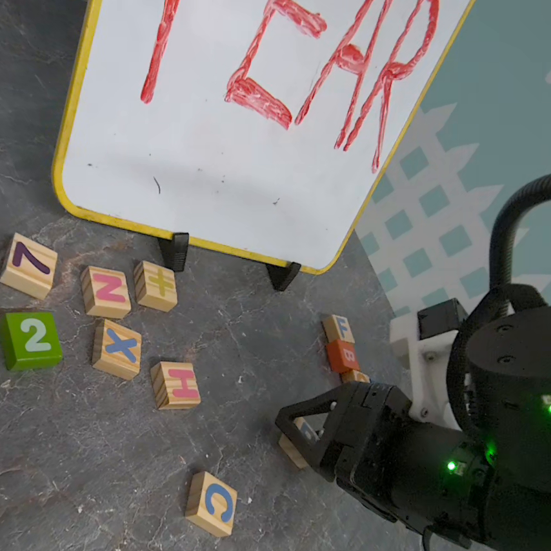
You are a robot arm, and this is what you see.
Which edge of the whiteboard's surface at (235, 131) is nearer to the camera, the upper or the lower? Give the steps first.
Normal (right, down, forward): [0.71, 0.40, -0.57]
Result: Upper
